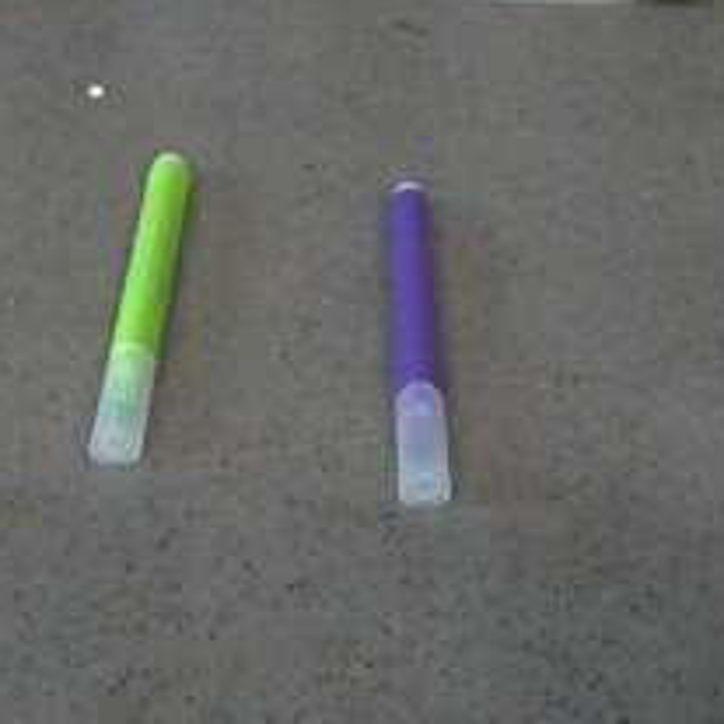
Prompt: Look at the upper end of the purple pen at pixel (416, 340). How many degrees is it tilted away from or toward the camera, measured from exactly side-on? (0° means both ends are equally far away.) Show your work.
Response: Ends: upper (407, 183); lower (426, 505)
Axis, lower to upper (right, down, forward): (-0.01, -0.73, 0.68)
Result: 45° away

